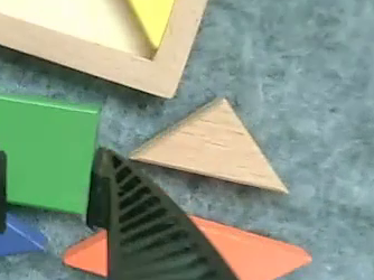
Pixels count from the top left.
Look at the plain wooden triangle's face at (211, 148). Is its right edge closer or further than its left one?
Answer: Further
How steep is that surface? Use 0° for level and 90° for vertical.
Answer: 2 degrees
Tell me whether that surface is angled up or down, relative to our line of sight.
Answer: Down
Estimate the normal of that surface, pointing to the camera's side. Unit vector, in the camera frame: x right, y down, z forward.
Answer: x=0.19, y=0.19, z=-0.96
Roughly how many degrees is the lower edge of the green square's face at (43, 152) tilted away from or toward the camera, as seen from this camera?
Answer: 12 degrees away
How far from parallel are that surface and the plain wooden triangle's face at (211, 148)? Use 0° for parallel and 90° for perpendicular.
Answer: 1 degree
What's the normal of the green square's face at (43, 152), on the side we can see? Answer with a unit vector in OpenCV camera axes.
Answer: x=0.18, y=0.18, z=-0.97
